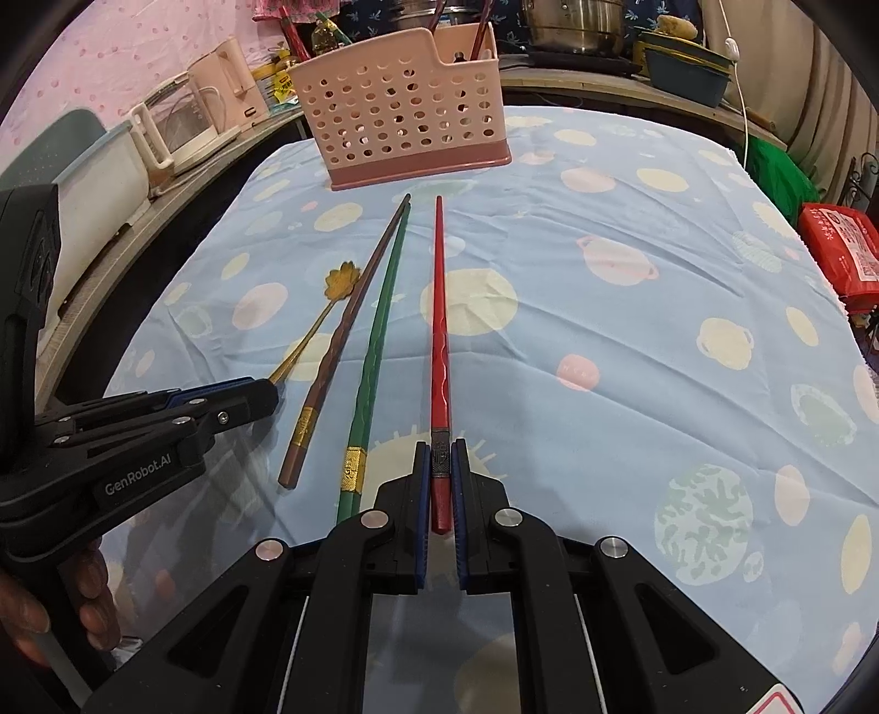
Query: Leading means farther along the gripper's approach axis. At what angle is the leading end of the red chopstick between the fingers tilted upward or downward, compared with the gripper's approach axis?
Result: upward by 38 degrees
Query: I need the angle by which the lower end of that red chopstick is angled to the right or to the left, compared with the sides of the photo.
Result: to the right by 1 degree
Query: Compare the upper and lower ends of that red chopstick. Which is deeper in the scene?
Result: the upper end
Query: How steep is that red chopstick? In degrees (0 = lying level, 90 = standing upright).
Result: 3 degrees
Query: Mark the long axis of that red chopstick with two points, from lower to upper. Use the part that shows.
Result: x=442, y=534 and x=438, y=196
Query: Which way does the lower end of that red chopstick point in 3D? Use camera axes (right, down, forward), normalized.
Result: (0.01, 0.78, -0.63)
